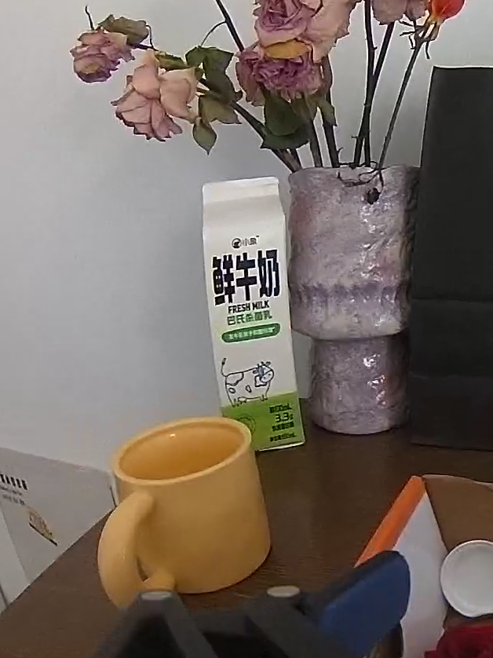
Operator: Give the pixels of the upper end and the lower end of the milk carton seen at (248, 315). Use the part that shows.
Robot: (239, 178) and (269, 450)
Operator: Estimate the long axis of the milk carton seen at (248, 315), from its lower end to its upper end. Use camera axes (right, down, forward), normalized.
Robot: x=-0.14, y=-0.98, z=-0.17
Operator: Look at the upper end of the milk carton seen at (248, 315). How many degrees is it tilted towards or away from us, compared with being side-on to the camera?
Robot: 9 deg towards us
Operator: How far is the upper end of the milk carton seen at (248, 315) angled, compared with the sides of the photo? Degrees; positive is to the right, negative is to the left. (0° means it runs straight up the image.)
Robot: -6
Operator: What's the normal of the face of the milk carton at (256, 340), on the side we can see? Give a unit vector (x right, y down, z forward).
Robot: x=0.09, y=0.17, z=-0.98
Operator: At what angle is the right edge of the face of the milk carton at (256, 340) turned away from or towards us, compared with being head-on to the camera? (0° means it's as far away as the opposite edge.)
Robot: 6 deg away from us
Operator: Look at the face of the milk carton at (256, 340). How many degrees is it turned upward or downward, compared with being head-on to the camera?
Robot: 11 deg downward
